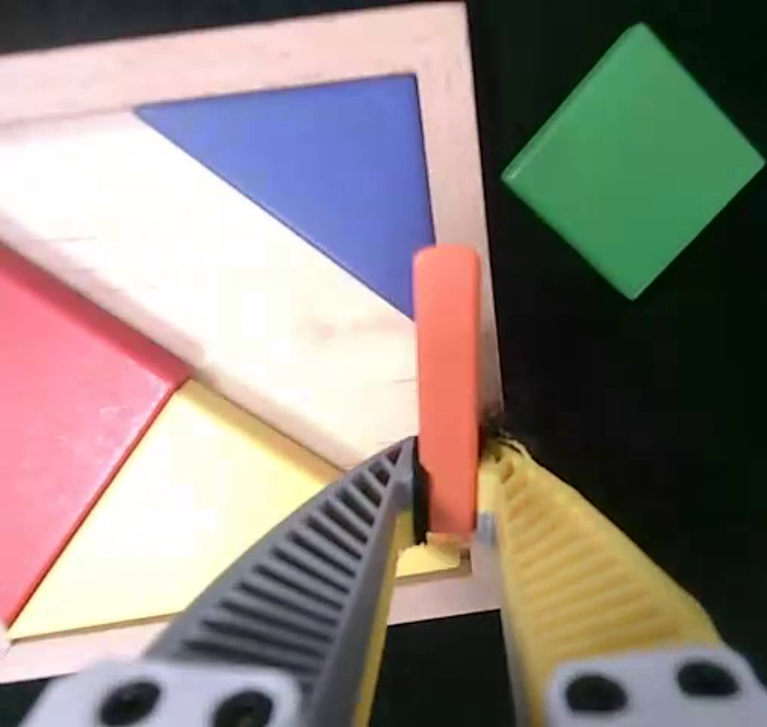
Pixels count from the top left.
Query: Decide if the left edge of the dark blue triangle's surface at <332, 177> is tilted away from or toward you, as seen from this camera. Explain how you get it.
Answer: Normal (right, down, forward): x=-0.08, y=0.34, z=-0.94
Result: Away from me
